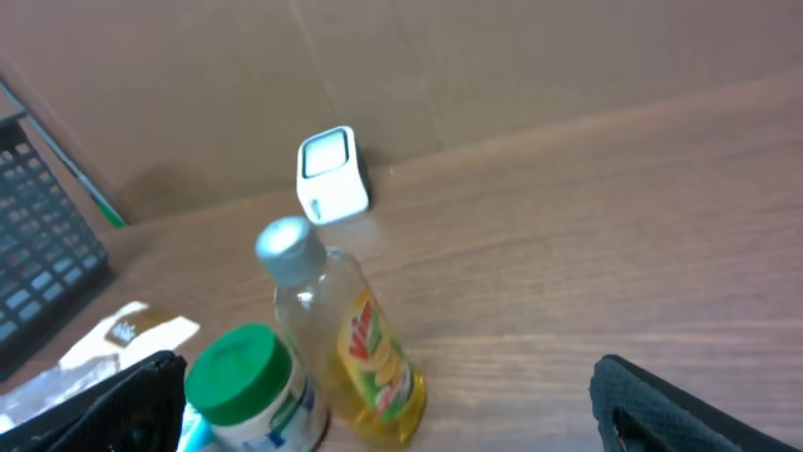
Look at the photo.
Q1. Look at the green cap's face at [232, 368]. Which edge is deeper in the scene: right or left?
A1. left

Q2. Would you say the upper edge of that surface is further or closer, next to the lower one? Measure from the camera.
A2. further

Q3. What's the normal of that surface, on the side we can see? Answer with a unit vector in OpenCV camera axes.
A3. x=-0.33, y=-0.80, z=-0.50

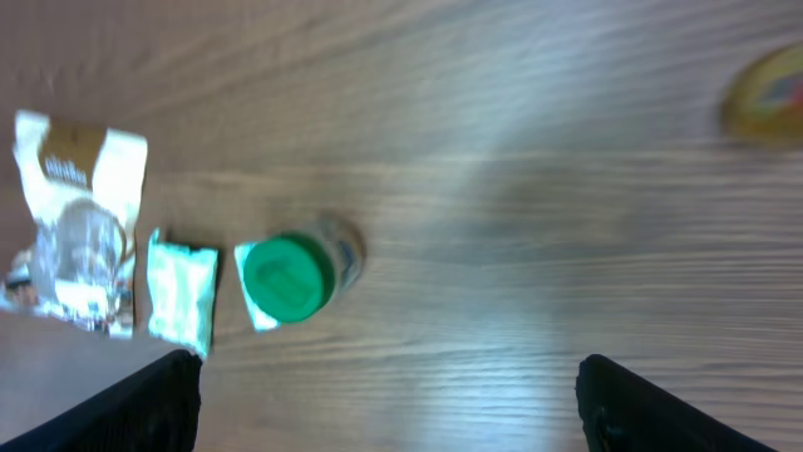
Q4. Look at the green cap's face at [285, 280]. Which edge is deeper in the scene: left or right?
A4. left

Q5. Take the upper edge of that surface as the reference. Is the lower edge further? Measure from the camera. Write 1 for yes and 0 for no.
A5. 1

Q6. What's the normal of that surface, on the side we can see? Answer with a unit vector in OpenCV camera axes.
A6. x=-0.25, y=0.13, z=-0.96

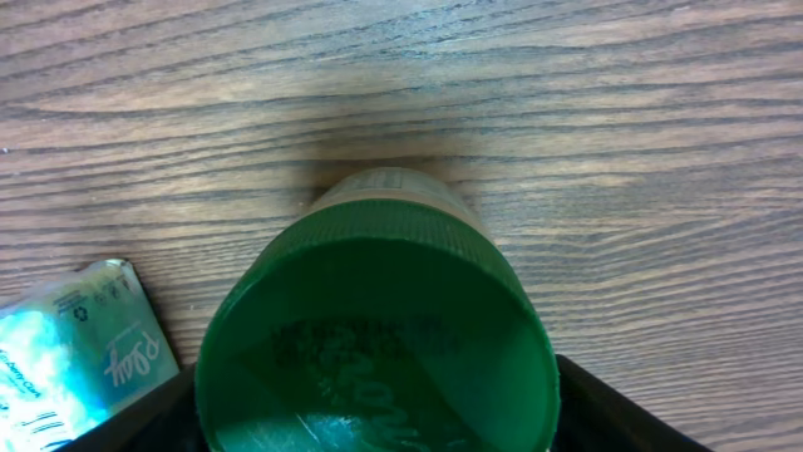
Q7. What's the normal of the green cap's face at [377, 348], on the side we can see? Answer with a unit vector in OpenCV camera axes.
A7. x=0.03, y=0.22, z=-0.98

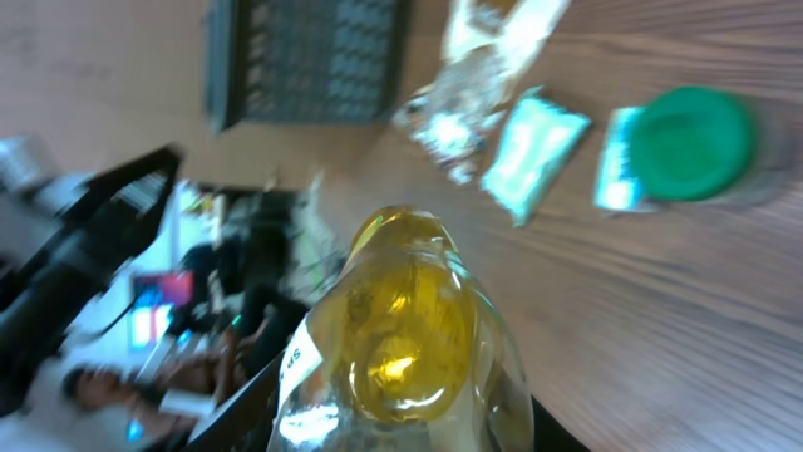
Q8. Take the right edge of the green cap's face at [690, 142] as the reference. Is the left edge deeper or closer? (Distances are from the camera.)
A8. deeper

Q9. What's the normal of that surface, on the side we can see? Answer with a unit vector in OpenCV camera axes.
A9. x=-0.85, y=-0.01, z=-0.52

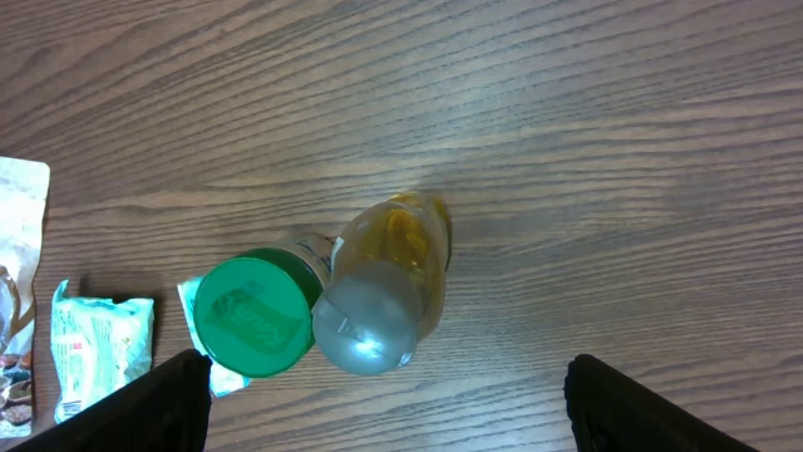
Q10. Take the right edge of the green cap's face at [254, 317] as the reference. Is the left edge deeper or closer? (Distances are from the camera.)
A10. deeper

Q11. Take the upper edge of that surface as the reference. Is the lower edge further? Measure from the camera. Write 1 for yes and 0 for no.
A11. 1

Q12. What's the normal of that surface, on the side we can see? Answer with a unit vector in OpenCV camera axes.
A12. x=-0.13, y=0.12, z=-0.98

